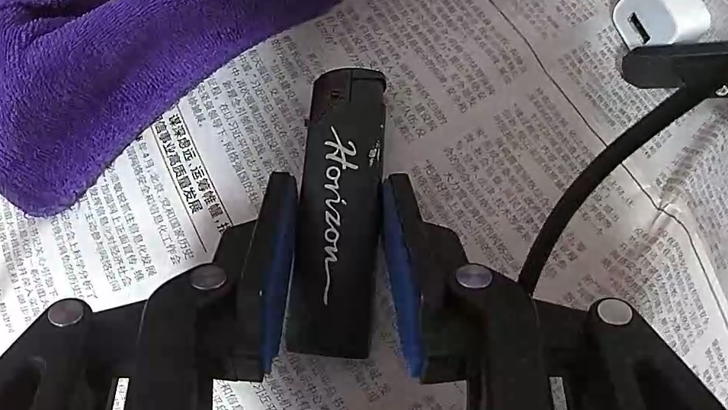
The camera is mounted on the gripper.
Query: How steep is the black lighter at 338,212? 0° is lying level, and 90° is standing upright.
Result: 1°
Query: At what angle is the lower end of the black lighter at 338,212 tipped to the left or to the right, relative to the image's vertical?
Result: To the left by 5°
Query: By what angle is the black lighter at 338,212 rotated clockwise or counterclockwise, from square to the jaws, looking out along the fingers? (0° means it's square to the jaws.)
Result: Clockwise by 7°
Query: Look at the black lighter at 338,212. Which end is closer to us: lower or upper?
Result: The lower end
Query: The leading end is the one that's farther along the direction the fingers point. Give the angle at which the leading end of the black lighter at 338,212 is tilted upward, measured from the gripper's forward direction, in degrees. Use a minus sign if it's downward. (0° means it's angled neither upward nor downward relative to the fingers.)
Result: 46
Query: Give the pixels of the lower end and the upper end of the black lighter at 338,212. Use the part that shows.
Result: 325,356 and 350,68
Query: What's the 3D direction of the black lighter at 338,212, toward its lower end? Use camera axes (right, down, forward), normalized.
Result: x=-0.06, y=0.98, z=-0.21
